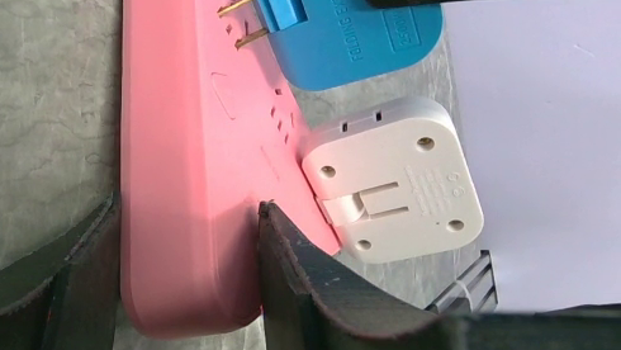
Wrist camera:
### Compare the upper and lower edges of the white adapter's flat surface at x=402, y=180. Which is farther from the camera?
the lower edge

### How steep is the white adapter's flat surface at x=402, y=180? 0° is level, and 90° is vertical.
80°

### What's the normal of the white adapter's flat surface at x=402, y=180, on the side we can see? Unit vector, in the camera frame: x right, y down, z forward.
(-0.13, 0.60, -0.79)

